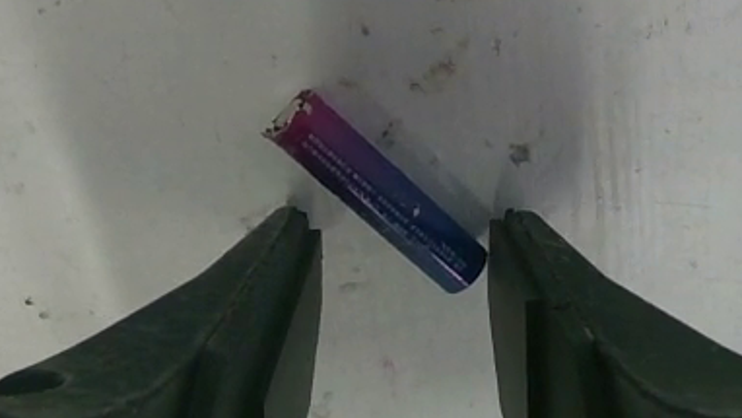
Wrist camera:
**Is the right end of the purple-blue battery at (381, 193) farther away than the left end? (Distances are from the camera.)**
yes

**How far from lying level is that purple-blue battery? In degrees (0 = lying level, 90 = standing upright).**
0 deg

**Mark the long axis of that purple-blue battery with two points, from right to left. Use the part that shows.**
(476, 278) and (287, 108)

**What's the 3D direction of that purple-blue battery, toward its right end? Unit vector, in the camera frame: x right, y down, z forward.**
[0.70, 0.62, 0.37]

